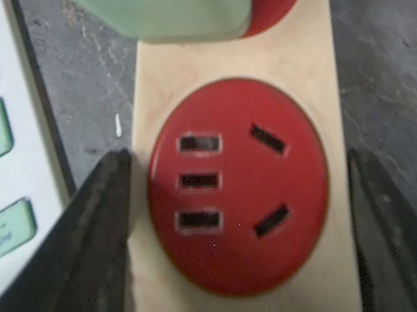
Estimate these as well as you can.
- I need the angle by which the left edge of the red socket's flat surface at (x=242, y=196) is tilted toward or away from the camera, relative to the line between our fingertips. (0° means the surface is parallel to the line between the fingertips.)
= Away from the camera by 3 deg
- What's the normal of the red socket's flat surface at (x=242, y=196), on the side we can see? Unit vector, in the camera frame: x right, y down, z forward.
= [-0.12, 0.06, -0.99]
